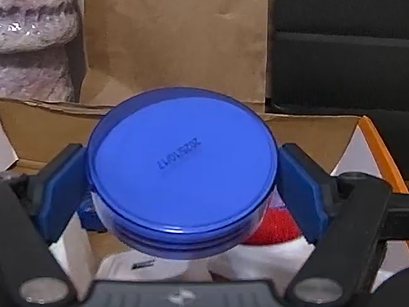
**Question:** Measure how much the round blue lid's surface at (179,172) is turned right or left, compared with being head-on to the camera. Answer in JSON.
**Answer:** {"direction": "none", "degrees": 0}

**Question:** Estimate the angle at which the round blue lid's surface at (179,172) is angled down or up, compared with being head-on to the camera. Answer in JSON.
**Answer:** {"direction": "up", "degrees": 35}

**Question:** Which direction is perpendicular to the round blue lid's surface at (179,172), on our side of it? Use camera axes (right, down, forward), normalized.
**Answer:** (0.04, -0.61, -0.79)

